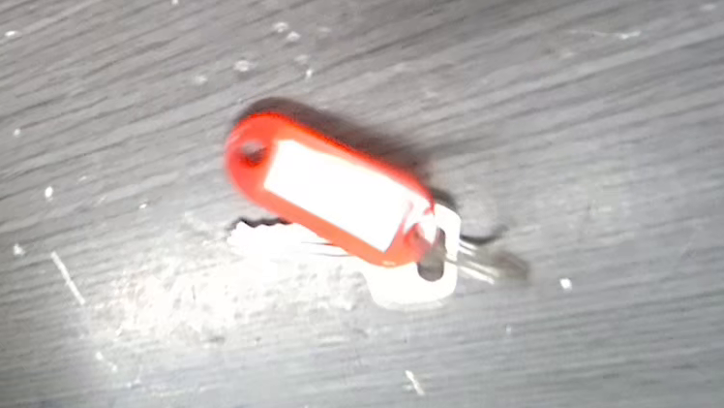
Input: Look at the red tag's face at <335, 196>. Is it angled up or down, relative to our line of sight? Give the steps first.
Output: Normal (right, down, forward): (-0.03, 0.44, -0.90)
Result: down
